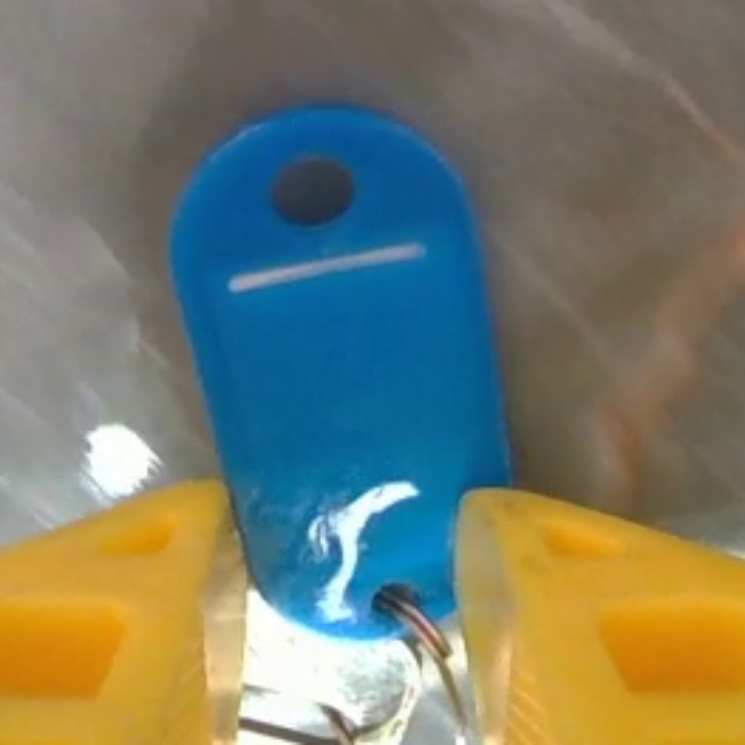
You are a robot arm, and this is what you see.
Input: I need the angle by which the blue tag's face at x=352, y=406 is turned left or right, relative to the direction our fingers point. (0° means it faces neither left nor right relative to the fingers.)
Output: 0°
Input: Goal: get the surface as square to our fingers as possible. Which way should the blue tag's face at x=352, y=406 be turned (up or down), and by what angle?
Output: Turn it 3° down
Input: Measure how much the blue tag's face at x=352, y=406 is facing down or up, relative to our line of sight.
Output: 38° down
